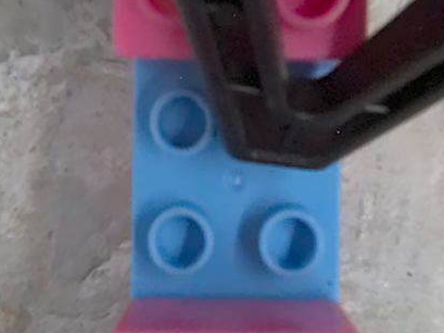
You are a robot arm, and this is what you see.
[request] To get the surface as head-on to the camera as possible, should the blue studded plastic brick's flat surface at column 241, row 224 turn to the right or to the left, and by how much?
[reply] Turn it 1 degree to the right.
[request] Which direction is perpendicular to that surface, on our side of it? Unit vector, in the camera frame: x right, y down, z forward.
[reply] x=-0.05, y=0.01, z=-1.00
